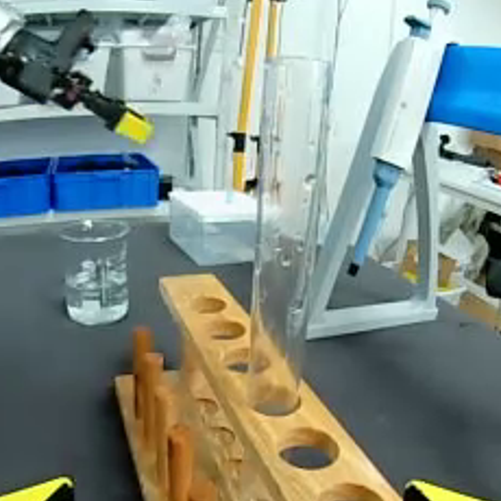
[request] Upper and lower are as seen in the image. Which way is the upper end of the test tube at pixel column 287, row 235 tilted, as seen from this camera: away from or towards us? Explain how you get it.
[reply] Ends: upper column 299, row 57; lower column 270, row 415
Axis, lower to upper (right, down, forward): [0.05, -0.95, -0.30]
Result: Towards us
